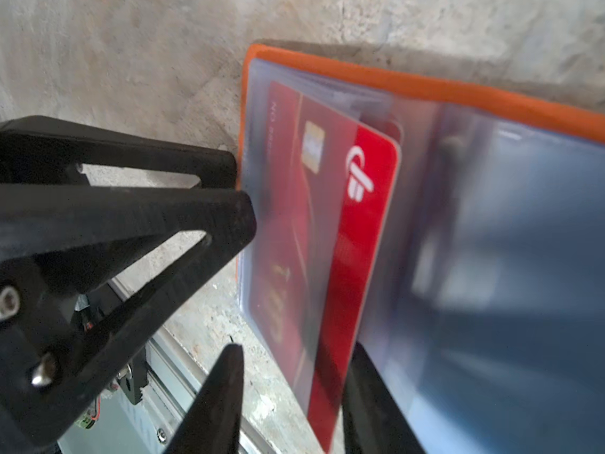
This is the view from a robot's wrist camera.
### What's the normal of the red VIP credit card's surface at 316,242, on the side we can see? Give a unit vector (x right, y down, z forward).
(-0.79, 0.21, -0.57)

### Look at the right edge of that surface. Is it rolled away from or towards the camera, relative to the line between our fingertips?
Towards.

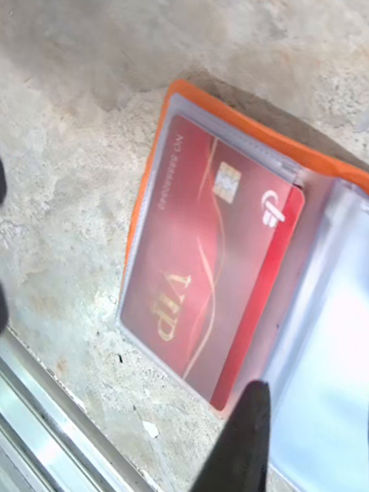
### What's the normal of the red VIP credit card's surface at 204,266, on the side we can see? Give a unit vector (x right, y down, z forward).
(-0.67, 0.28, -0.69)

